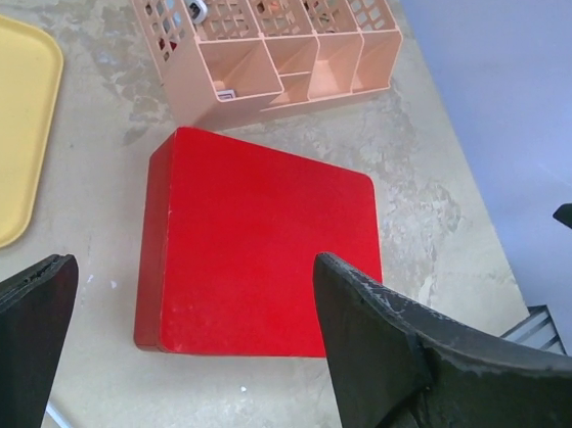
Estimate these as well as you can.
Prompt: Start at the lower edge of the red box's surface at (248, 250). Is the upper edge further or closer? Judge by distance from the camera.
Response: further

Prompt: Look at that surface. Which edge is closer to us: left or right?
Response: the left edge

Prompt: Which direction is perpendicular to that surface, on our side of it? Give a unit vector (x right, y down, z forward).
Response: (0.59, -0.26, -0.77)

